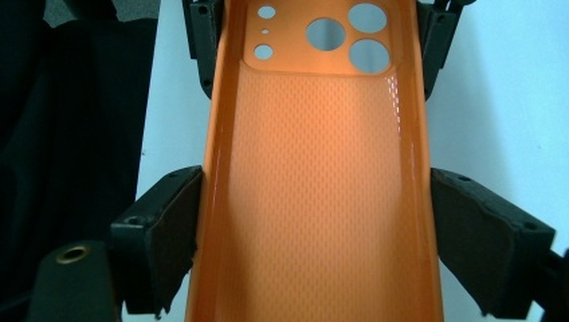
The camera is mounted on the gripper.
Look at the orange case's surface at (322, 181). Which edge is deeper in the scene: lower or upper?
Upper.
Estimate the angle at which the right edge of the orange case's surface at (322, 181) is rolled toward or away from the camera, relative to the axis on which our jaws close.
Toward by 1°.
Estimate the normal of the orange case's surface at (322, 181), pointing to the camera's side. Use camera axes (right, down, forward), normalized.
[-0.01, -0.27, -0.96]
